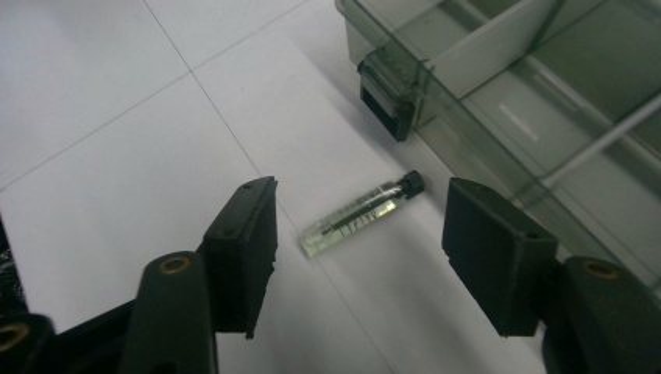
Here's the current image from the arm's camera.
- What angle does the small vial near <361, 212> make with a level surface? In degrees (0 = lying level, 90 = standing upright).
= 5 degrees
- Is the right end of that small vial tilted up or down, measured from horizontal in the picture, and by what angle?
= up by 29 degrees
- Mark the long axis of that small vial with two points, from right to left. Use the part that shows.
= <422, 178> and <302, 245>
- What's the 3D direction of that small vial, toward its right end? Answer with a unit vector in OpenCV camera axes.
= x=0.87, y=-0.49, z=-0.03
